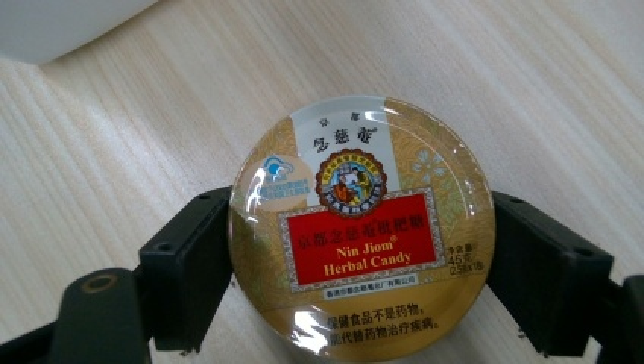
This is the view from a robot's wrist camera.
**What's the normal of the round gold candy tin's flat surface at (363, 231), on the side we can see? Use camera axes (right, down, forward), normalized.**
[-0.02, -0.05, -1.00]

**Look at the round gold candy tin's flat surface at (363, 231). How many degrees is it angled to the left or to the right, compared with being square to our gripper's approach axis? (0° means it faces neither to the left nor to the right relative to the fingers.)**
to the left by 2 degrees

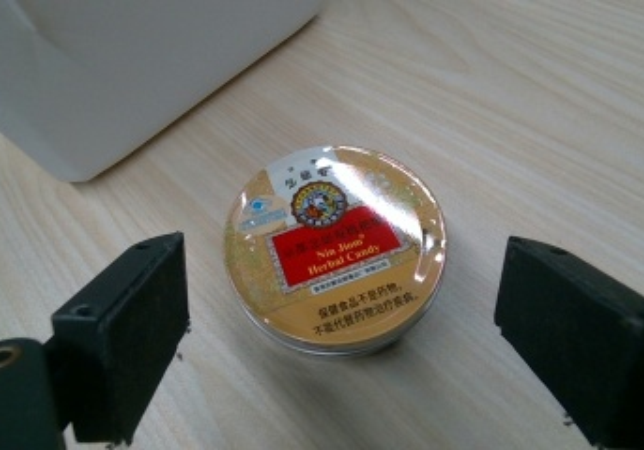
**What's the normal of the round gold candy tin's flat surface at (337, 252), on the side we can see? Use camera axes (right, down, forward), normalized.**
[-0.06, -0.48, -0.88]

